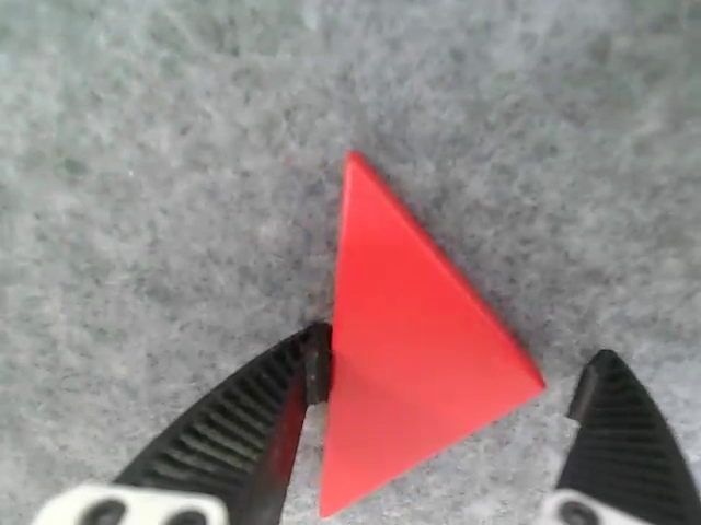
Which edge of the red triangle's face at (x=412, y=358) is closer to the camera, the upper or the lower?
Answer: The upper edge
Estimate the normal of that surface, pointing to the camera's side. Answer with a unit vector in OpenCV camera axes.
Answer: [-0.08, 0.43, -0.90]
